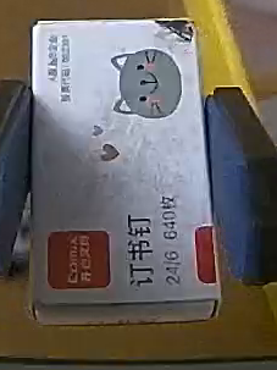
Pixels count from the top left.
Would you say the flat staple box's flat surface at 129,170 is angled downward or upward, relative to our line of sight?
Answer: Up.
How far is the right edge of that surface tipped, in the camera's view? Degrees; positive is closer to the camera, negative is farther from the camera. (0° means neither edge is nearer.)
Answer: -5
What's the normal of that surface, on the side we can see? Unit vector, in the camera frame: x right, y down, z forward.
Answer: [0.09, -0.27, -0.96]
